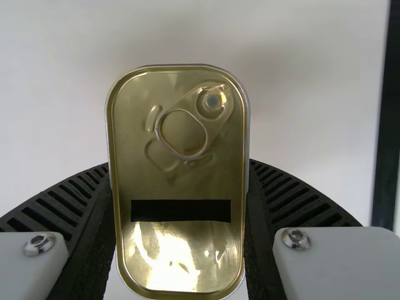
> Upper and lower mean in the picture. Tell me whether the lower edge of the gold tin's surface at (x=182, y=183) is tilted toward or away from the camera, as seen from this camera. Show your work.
Normal (right, down, forward): x=-0.04, y=0.10, z=-0.99
Result: away
